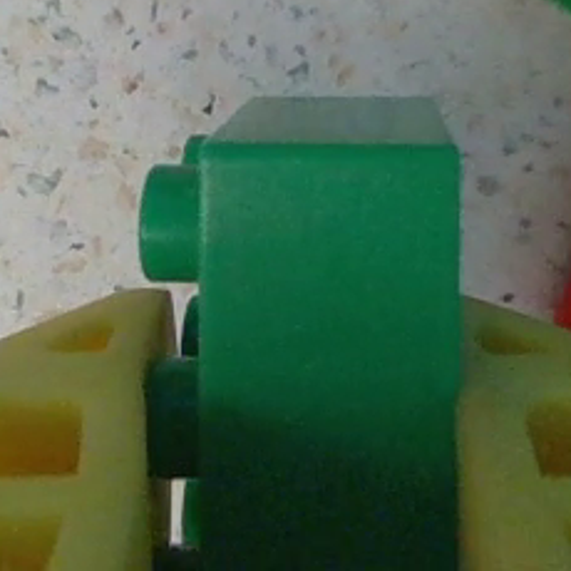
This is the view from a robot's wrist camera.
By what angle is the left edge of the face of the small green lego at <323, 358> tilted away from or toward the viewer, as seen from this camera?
Toward by 3 degrees
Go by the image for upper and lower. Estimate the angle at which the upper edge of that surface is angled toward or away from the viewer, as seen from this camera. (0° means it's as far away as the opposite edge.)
Toward by 23 degrees
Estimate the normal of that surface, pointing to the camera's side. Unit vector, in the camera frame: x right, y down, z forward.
x=0.01, y=0.32, z=-0.95
